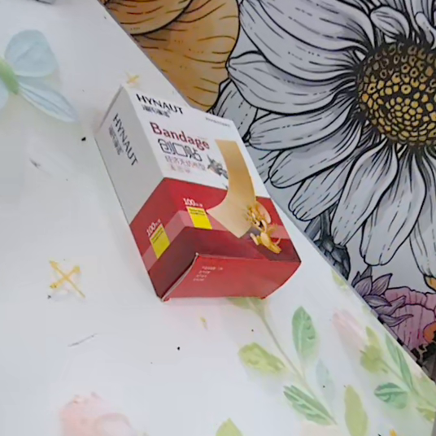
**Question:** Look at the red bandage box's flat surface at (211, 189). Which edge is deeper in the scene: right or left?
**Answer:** right

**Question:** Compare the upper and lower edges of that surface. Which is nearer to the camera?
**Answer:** lower

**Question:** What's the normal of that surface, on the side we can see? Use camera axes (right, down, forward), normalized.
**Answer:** (0.58, -0.63, -0.52)

